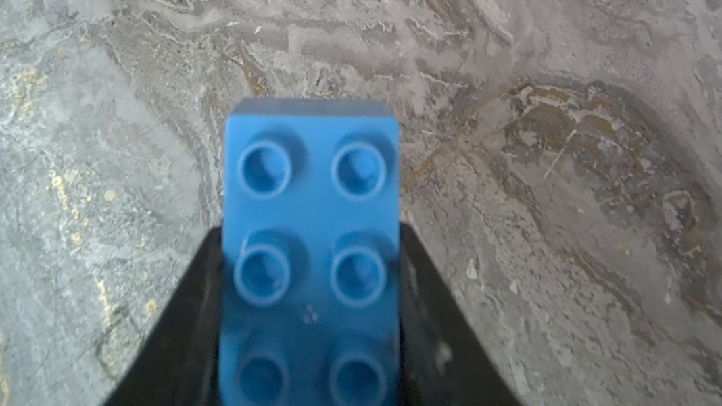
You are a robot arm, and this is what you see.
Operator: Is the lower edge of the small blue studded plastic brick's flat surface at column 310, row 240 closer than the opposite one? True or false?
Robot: false
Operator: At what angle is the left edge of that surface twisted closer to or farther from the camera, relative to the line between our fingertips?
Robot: 3 degrees closer to the camera
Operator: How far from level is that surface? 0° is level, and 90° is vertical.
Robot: 2 degrees
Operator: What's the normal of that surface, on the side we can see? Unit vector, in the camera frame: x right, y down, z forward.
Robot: x=0.15, y=0.25, z=-0.96
